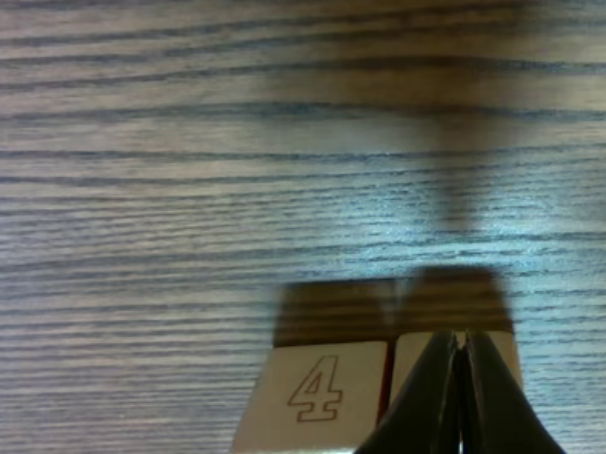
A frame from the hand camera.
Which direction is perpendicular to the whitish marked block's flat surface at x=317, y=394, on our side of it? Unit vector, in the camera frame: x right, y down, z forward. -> (-0.20, -0.85, -0.49)
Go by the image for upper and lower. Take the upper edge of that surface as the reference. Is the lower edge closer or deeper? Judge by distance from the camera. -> closer
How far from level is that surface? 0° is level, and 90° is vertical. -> 89°
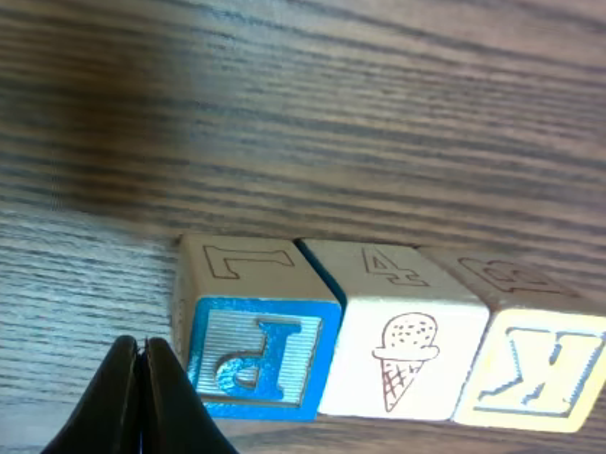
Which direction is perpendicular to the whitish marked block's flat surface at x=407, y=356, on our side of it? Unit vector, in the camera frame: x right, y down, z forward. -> (0.34, 0.34, -0.88)
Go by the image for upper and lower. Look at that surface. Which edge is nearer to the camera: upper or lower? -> upper
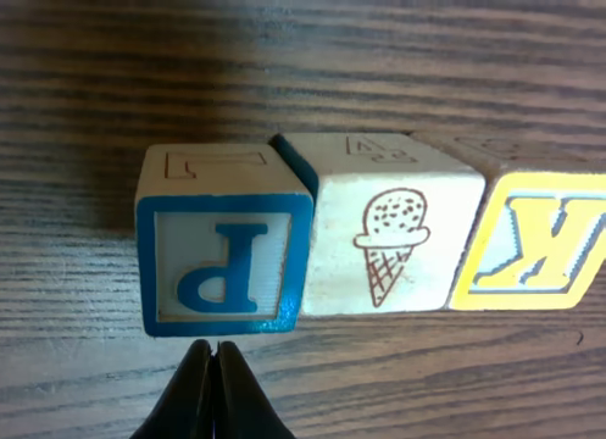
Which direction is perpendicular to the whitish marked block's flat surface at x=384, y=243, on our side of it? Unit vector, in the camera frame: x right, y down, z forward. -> (0.29, 0.40, -0.87)
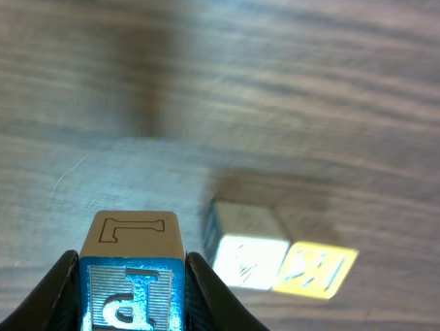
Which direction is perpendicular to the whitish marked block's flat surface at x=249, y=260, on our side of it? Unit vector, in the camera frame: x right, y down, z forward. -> (0.19, 0.40, -0.90)
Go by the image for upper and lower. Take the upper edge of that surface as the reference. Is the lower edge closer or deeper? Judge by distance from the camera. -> deeper
